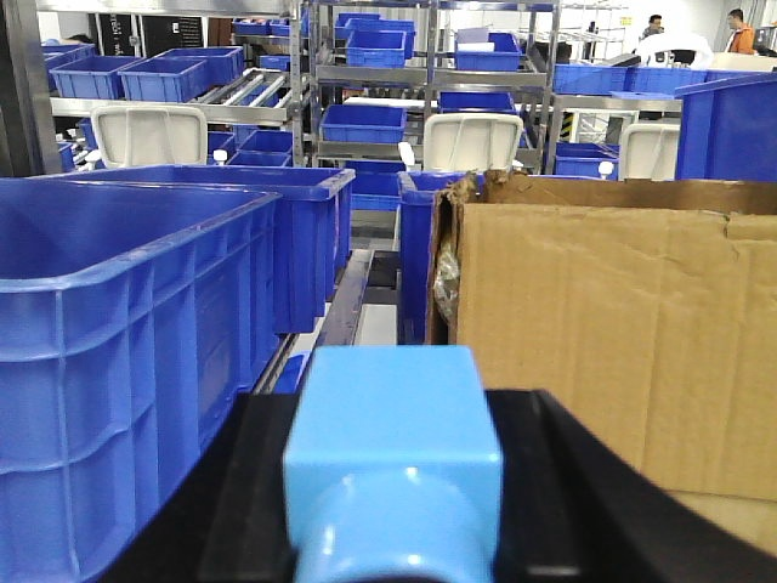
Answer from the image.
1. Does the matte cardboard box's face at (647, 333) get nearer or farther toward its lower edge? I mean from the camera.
Farther
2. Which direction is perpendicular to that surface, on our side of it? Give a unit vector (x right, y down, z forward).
(-0.15, 0.21, -0.97)
